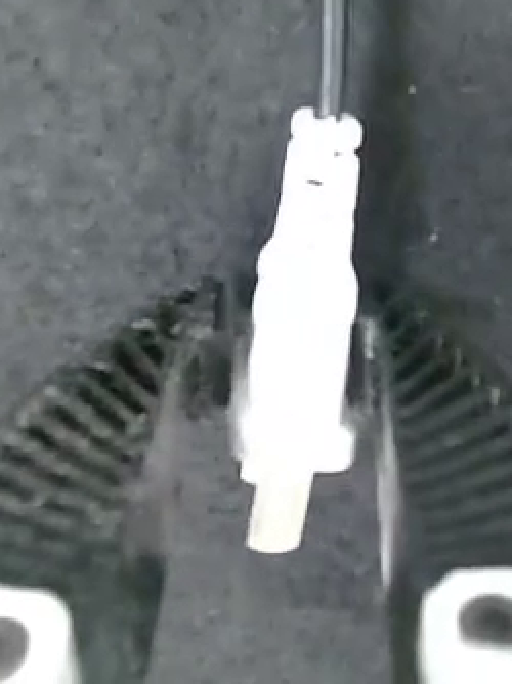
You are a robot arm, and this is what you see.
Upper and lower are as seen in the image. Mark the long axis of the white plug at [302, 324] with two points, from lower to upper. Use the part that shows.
[268, 553] and [333, 112]
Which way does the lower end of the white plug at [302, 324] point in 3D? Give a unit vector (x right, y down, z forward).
[-0.12, 0.89, 0.43]
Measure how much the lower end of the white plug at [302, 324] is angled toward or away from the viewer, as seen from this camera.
26 degrees away from the viewer
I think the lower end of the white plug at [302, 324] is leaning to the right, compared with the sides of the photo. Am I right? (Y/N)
N
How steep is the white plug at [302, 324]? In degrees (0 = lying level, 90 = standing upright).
6 degrees
